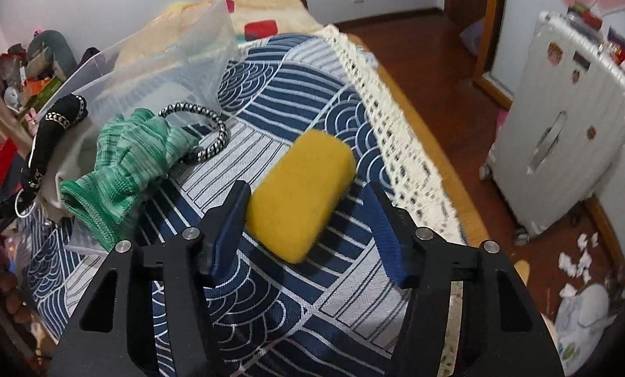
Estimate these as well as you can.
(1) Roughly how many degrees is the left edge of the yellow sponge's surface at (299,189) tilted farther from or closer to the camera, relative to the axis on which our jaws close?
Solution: 0°
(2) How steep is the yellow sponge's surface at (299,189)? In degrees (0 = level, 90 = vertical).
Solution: 12°
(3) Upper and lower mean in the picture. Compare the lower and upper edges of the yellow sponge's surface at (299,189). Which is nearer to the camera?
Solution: Lower
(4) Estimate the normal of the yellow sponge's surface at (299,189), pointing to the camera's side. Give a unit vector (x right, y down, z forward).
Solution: [0.02, -0.39, -0.92]
